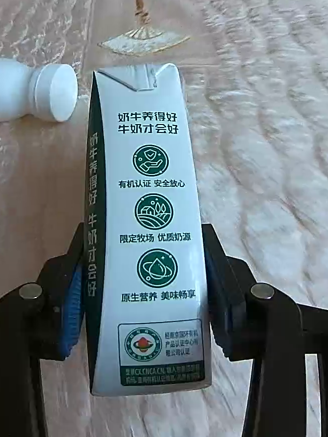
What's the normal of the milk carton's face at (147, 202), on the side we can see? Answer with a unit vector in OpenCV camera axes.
x=0.08, y=-0.25, z=-0.97
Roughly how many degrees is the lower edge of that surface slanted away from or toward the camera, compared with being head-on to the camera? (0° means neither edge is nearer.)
17 degrees toward the camera
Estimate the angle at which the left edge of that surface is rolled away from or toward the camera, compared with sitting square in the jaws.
0 degrees
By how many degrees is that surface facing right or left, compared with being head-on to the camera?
2 degrees right
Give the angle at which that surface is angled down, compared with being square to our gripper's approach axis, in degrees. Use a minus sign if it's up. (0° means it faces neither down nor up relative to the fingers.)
-41
